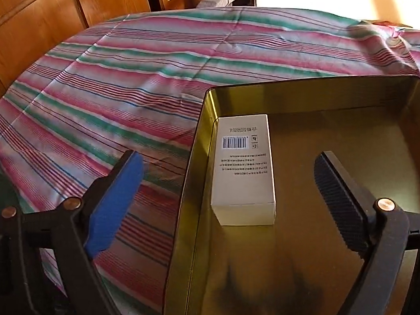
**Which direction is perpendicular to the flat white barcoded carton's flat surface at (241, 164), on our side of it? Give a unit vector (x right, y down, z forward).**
x=-0.18, y=-0.57, z=-0.80

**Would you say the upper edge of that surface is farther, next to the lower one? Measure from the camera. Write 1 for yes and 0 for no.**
1

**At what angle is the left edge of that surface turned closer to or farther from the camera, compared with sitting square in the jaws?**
8 deg farther

